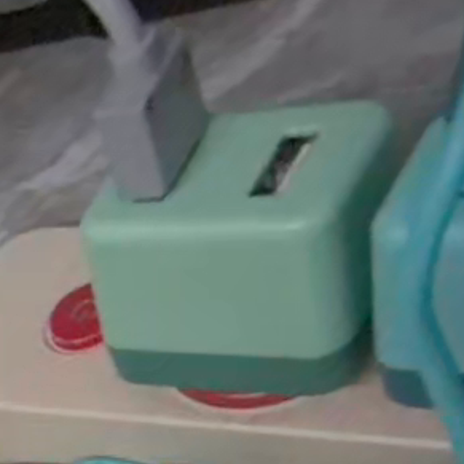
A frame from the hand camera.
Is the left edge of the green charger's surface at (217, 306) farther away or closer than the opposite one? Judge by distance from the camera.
Farther away.
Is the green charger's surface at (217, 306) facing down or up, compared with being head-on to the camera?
Down.
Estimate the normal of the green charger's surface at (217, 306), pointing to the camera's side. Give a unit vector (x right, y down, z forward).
(-0.31, 0.71, -0.63)
